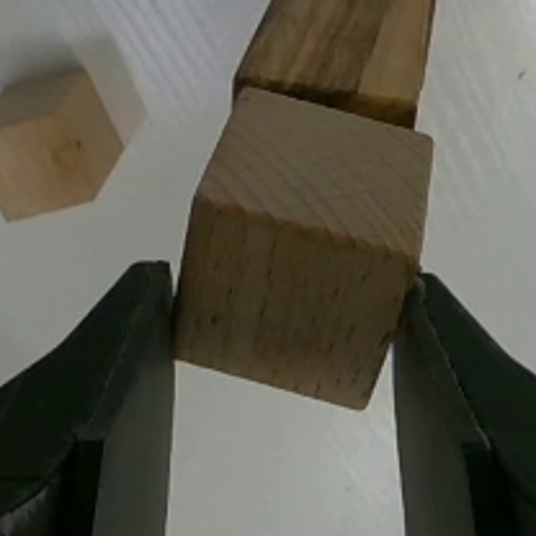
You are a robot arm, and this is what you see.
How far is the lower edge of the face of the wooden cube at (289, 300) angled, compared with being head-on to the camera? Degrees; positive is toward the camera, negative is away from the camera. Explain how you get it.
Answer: Normal (right, down, forward): x=-0.17, y=0.60, z=-0.78
Result: -39
